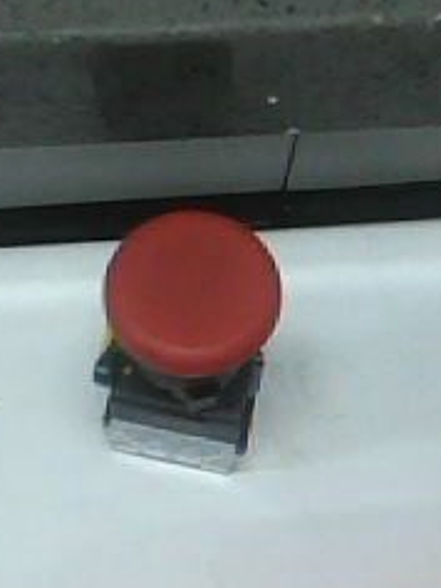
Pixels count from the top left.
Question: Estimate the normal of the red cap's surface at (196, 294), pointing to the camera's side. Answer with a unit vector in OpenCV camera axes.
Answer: (0.06, -0.46, -0.89)

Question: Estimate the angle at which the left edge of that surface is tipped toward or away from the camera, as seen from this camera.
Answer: 2 degrees toward

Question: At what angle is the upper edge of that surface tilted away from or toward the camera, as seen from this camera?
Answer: 27 degrees away

